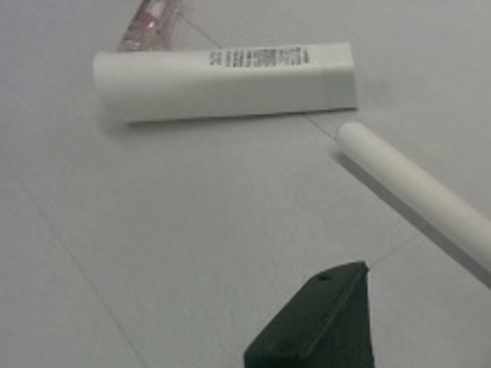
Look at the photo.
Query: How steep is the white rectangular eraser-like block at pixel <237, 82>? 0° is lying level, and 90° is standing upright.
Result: 2°
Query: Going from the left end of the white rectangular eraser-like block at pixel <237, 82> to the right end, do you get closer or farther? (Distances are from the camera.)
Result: Closer
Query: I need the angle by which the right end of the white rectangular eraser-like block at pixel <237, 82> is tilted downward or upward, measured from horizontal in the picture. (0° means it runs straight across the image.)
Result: Upward by 3°
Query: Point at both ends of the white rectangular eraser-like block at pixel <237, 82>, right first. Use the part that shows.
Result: <354, 75> and <96, 90>
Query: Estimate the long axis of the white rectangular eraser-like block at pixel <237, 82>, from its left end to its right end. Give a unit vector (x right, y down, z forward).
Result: x=0.97, y=-0.14, z=-0.19
